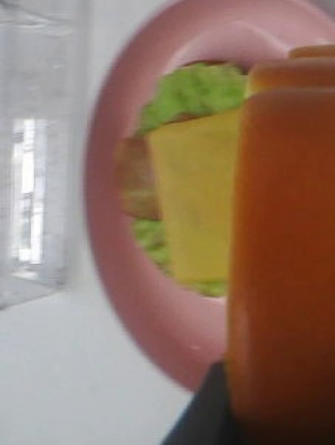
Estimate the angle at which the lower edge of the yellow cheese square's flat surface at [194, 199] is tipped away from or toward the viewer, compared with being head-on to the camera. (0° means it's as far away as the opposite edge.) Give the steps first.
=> Normal (right, down, forward): x=-0.70, y=0.10, z=-0.71
Result: Away by 6°.
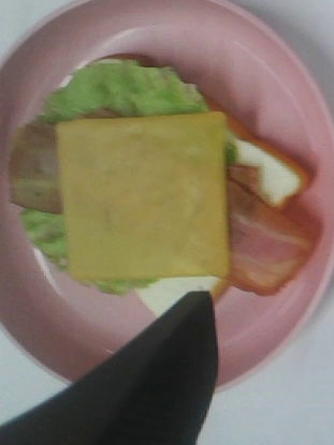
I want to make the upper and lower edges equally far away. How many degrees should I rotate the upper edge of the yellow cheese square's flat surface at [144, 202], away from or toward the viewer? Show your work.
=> Normal (right, down, forward): x=-0.45, y=0.20, z=-0.87
Result: Turn it away from the viewer by 11°.
